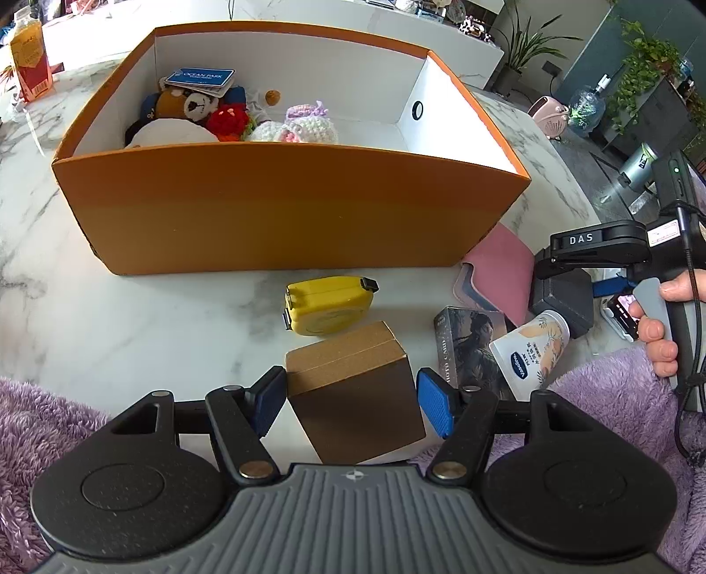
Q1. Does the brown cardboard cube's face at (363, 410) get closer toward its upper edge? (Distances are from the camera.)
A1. yes

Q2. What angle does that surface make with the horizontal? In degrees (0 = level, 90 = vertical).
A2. 44 degrees

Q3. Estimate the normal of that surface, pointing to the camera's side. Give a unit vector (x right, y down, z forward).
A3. [0.15, 0.25, -0.95]

